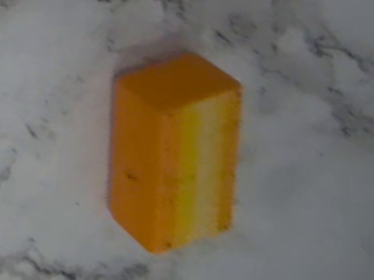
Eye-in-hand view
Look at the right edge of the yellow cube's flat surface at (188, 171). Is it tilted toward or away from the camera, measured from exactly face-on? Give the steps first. Normal (right, down, forward): [0.70, 0.58, -0.41]
Result: Away.
